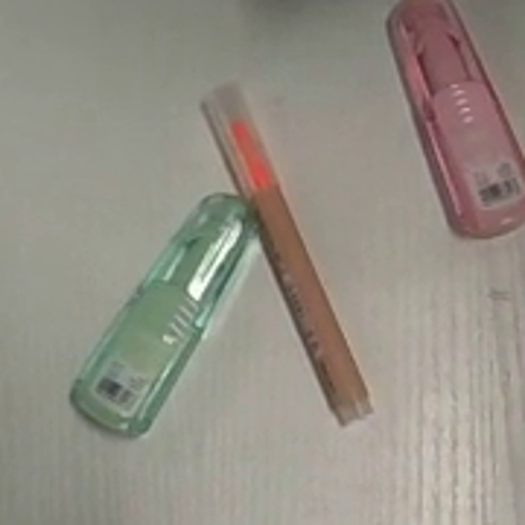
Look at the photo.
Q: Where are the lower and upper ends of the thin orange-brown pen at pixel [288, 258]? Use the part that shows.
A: [357, 420] and [217, 89]
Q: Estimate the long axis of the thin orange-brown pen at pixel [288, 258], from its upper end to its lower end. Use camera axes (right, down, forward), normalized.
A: [0.38, 0.88, -0.28]
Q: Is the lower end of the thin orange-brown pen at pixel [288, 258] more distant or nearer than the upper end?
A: nearer
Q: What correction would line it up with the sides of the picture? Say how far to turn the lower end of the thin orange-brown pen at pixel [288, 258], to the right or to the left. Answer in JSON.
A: {"turn": "left", "degrees": 23}
